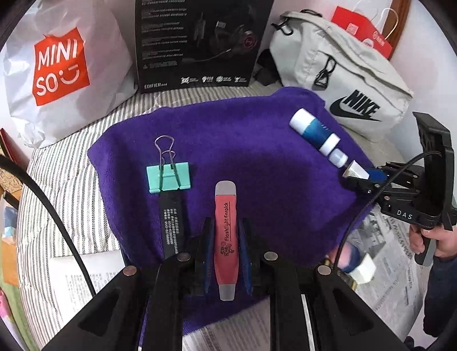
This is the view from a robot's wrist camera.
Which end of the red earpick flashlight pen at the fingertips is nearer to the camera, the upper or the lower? the lower end
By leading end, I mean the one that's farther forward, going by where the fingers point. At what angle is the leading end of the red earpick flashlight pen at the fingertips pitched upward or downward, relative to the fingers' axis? upward by 44°
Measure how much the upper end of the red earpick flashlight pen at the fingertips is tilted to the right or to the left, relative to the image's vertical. to the left by 2°
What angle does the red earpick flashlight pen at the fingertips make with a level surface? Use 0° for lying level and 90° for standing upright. 3°
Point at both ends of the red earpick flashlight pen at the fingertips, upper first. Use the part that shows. (225, 180) and (228, 301)
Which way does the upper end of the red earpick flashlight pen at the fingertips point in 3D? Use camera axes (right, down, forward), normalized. [-0.03, -0.85, 0.52]
